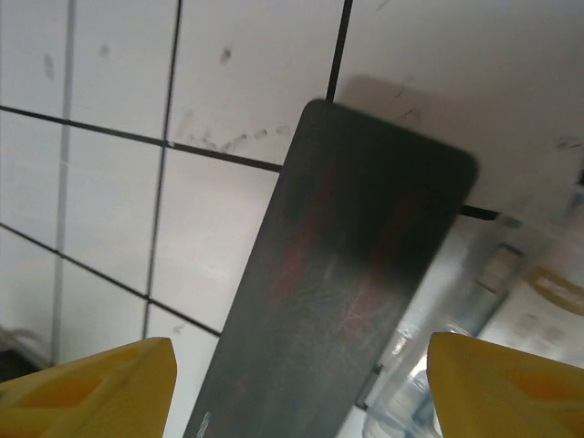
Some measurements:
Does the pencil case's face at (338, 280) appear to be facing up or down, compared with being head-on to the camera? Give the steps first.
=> Normal (right, down, forward): x=-0.45, y=0.11, z=-0.89
Result: Down.
